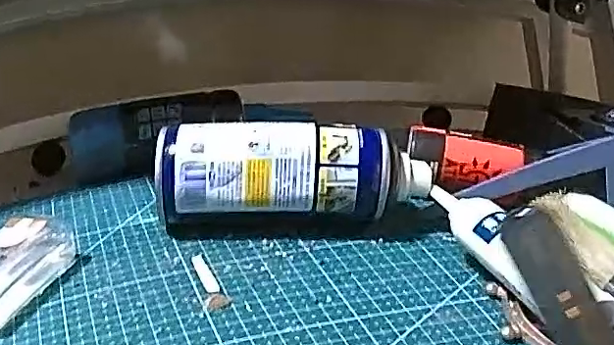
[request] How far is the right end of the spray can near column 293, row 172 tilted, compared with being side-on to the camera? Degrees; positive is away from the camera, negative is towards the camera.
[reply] 5
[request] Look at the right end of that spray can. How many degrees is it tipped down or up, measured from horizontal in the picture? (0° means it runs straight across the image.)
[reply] Down by 2 degrees.
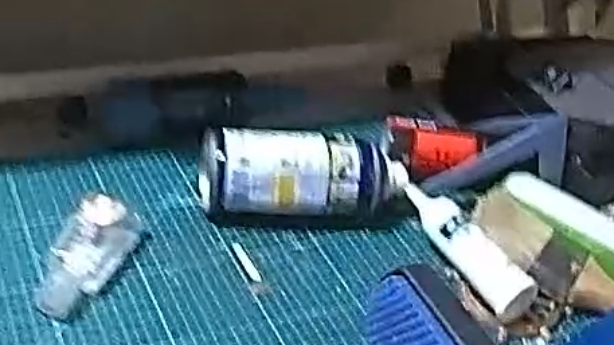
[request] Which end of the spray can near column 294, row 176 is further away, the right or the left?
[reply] The right end.
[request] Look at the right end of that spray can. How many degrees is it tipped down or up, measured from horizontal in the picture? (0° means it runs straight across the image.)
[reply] Down by 5 degrees.
